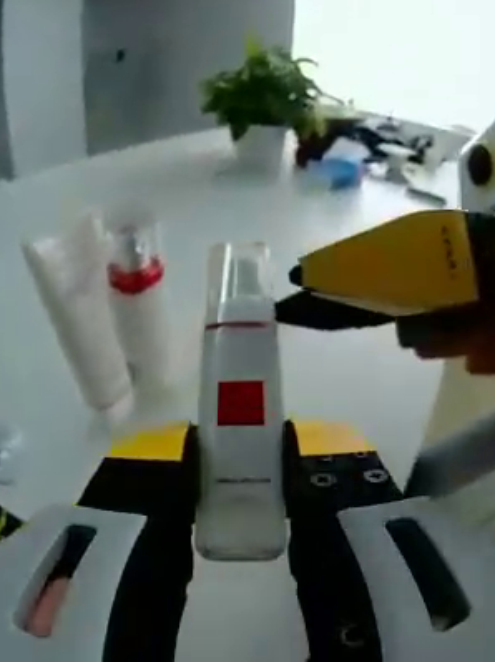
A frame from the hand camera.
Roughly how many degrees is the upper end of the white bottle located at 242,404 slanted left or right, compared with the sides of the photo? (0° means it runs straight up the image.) 0 degrees
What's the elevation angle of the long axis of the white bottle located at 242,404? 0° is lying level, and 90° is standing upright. 22 degrees
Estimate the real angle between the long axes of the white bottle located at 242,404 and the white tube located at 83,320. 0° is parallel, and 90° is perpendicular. 65 degrees
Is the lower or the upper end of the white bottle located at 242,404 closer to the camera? the lower end
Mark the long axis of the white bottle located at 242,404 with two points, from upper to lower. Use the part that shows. 240,245 and 241,559
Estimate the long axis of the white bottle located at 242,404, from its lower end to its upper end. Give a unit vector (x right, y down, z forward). (-0.02, -0.89, 0.45)
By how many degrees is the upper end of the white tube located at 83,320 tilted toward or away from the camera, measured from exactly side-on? 36 degrees toward the camera
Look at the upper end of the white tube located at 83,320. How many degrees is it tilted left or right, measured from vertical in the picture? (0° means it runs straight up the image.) 17 degrees left
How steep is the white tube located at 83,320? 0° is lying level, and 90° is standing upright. 86 degrees
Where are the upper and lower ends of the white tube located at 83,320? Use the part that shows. 59,223 and 115,414
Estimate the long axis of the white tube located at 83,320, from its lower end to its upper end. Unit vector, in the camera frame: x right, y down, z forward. (0.00, -0.78, -0.62)
